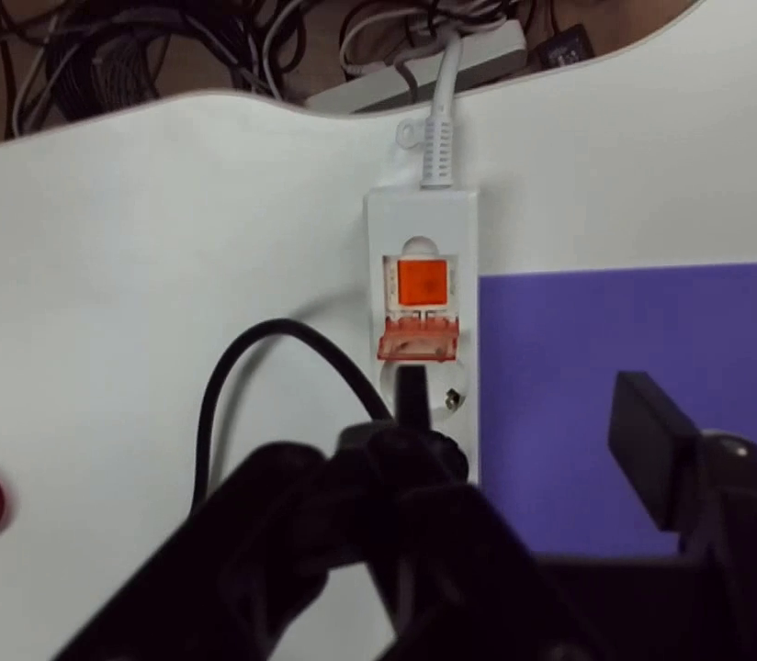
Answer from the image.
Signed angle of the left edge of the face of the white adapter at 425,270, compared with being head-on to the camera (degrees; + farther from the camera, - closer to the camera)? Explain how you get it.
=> Normal (right, down, forward): (-0.14, 0.24, -0.96)
Result: 4
